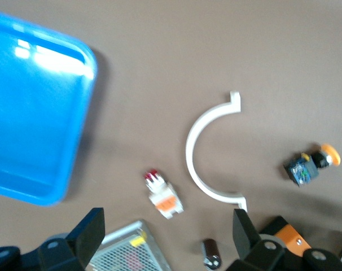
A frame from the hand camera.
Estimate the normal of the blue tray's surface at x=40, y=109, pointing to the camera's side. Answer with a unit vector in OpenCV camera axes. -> (-0.03, 0.15, -0.99)
